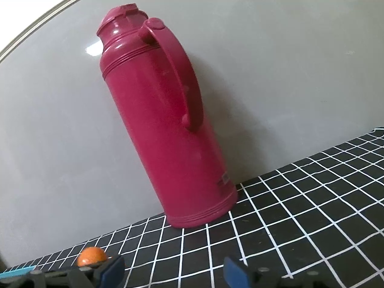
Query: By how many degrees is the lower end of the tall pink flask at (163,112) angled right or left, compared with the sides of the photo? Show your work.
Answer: Ends: lower (207,222); upper (116,7)
Result: Right by 23 deg.
